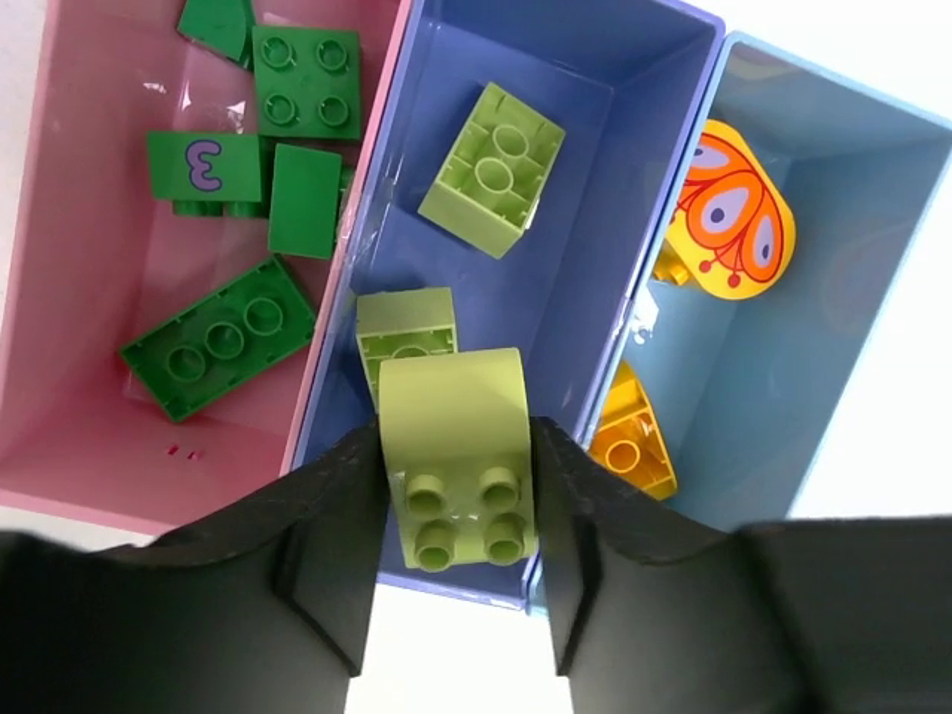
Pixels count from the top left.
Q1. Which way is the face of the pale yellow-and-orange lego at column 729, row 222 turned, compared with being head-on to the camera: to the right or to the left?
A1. Right.

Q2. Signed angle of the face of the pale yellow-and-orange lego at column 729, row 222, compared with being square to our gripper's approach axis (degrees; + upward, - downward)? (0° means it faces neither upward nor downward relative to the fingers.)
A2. 37

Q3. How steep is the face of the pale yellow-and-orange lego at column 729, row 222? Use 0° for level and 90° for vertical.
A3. 1 degree.

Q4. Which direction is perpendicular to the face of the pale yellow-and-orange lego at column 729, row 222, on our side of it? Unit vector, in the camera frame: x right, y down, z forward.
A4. (0.10, 0.23, -0.97)

